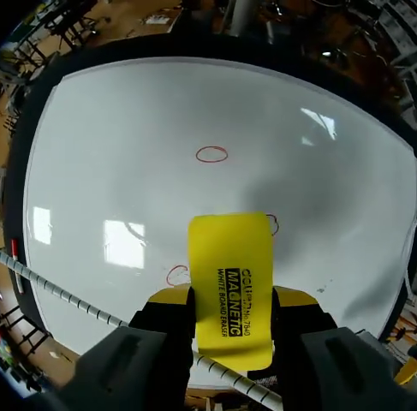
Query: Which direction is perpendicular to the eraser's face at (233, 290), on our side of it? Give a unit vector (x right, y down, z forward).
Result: (-0.12, -0.21, -0.97)
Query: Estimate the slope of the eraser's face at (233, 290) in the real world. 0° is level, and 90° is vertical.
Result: 15 degrees
